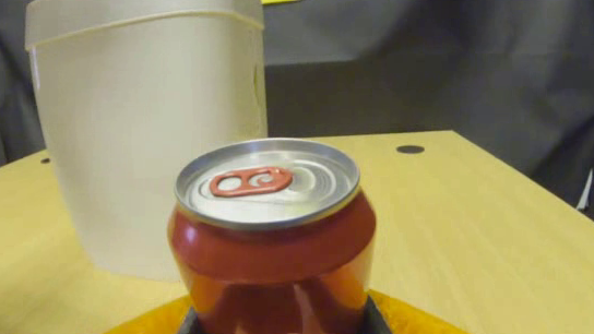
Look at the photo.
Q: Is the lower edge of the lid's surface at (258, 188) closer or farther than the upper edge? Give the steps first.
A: Normal (right, down, forward): [-0.05, -0.82, -0.57]
Result: Closer
